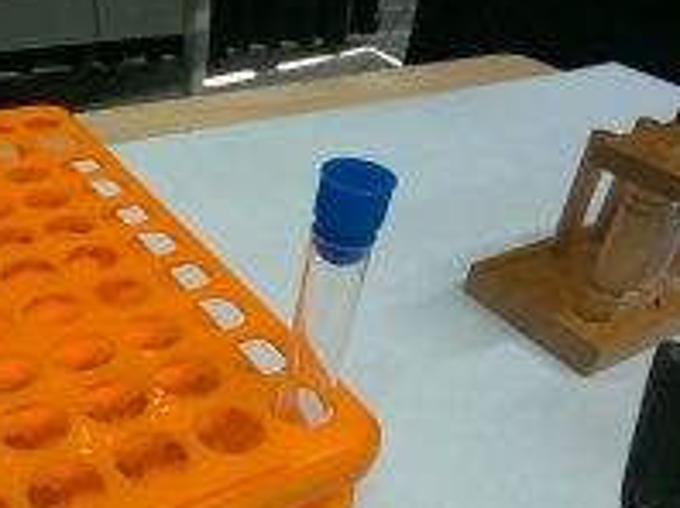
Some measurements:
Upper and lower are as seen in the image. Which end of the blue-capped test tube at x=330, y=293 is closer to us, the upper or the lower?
upper
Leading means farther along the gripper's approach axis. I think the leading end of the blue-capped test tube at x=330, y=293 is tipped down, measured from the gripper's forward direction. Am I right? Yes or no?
yes
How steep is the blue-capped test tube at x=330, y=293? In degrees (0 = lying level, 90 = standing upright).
86°
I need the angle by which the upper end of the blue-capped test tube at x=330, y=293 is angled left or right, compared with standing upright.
2° right
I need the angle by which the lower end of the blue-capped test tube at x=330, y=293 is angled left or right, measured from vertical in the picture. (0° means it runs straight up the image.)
14° left
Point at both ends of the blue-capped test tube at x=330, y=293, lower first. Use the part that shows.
x=297, y=423 and x=363, y=159
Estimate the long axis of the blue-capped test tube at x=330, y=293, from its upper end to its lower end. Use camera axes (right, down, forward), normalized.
x=-0.19, y=0.80, z=0.56
